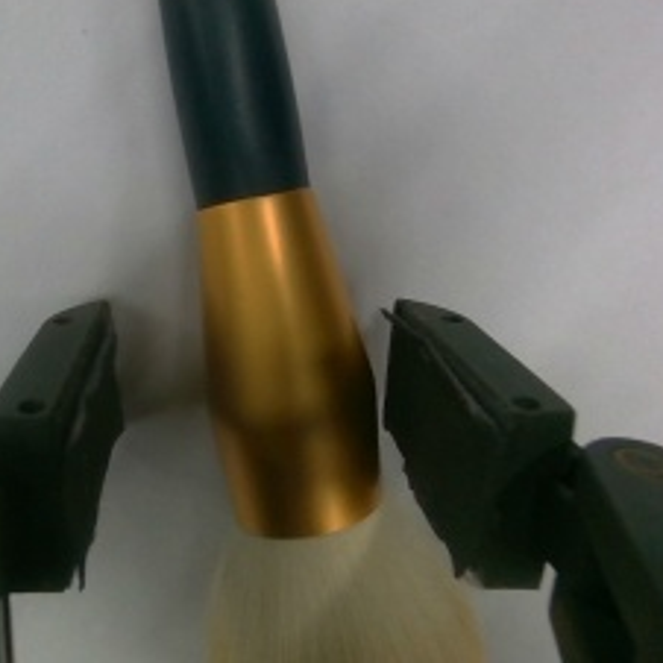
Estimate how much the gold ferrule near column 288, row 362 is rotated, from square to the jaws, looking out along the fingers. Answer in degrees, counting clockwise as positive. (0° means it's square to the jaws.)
-11
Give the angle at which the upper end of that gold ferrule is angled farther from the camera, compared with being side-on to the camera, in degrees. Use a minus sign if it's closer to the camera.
-6
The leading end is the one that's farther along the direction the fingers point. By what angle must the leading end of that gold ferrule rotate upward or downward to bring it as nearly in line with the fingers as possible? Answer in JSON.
{"turn": "down", "degrees": 72}
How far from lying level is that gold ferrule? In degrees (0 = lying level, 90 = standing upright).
11°
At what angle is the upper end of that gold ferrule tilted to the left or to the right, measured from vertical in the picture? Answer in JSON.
{"direction": "left", "degrees": 10}
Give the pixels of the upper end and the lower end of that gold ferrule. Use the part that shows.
column 259, row 198 and column 318, row 534
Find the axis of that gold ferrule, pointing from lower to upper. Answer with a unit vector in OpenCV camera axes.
x=-0.17, y=-0.98, z=-0.07
